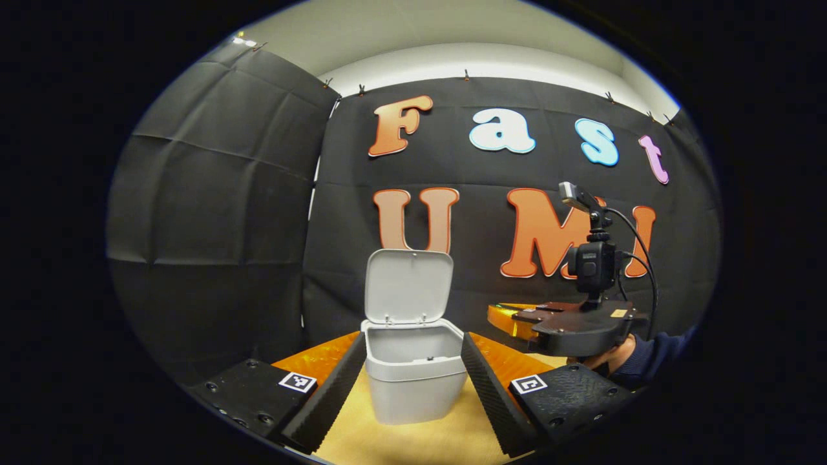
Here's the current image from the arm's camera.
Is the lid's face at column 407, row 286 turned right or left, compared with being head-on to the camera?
Right
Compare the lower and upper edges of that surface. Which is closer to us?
Upper
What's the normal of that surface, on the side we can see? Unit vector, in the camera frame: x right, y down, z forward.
(0.31, 0.09, -0.95)
